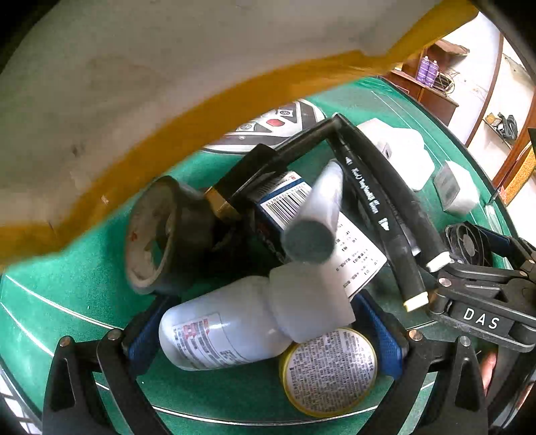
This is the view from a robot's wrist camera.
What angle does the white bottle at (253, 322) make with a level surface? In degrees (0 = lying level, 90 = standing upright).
16°
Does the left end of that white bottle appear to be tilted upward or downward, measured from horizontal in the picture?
down
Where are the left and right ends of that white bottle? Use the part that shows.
(161, 346) and (342, 285)
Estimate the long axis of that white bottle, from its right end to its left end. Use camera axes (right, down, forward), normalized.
[-0.91, 0.41, 0.03]
